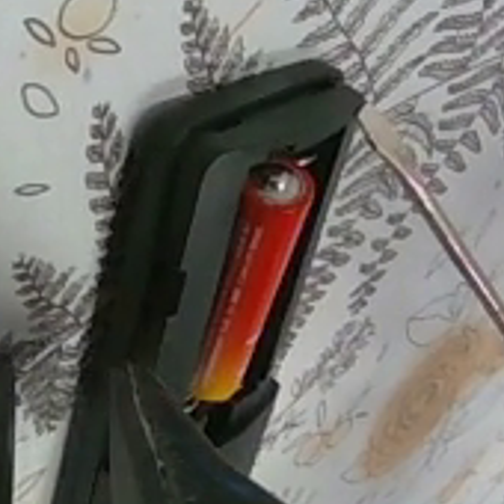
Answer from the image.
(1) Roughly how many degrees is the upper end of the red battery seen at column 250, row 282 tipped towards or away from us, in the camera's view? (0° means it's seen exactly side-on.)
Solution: 36 degrees towards us
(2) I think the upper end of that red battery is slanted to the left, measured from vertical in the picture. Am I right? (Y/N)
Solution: N
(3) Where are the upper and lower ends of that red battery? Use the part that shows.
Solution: column 289, row 159 and column 211, row 405
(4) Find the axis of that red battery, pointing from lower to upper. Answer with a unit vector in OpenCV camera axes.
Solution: x=0.24, y=-0.79, z=-0.56
